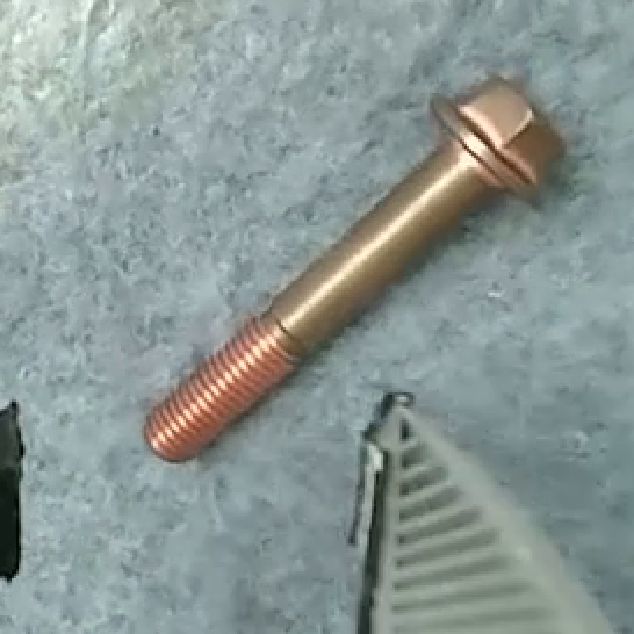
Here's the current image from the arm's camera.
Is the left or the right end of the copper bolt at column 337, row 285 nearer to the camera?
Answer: the right end
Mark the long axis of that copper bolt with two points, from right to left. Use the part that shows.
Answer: column 535, row 102 and column 156, row 453
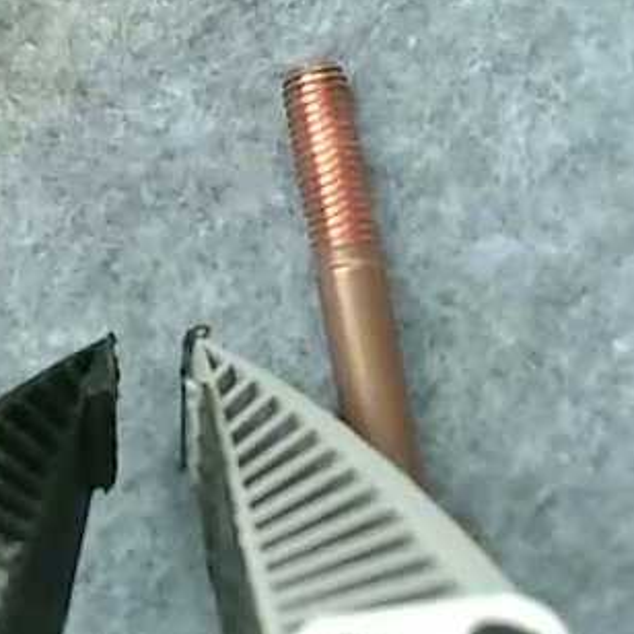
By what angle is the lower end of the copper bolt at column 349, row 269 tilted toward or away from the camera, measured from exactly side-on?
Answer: toward the camera by 3°
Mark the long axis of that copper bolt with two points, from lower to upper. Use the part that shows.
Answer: column 392, row 484 and column 309, row 63
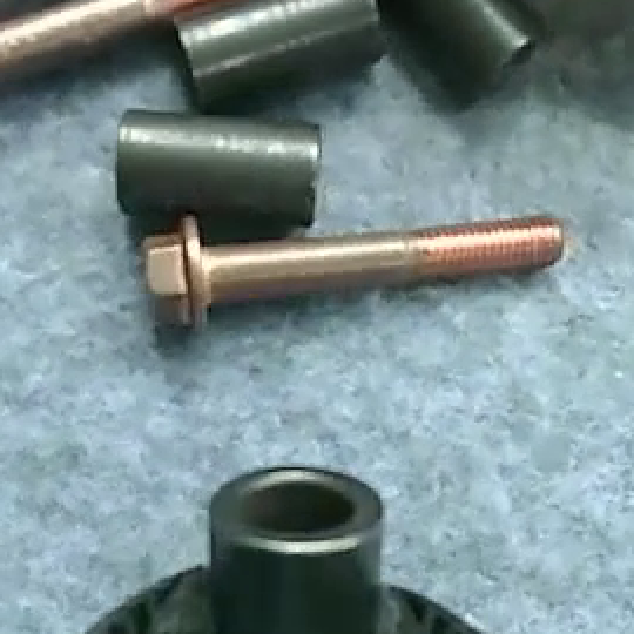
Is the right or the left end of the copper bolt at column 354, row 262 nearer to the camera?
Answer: the left end
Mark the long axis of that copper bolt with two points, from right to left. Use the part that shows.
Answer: column 563, row 240 and column 147, row 283
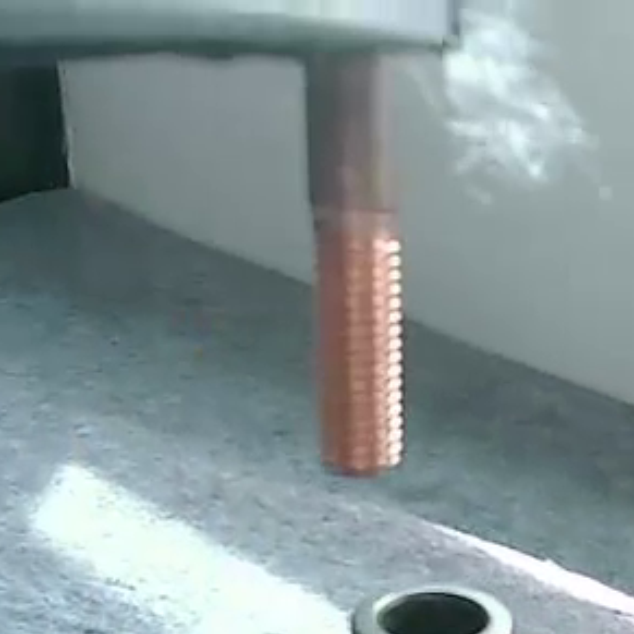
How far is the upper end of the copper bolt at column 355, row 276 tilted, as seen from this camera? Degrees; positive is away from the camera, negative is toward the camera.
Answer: -1
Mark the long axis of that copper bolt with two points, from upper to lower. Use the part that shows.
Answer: column 345, row 55 and column 364, row 474
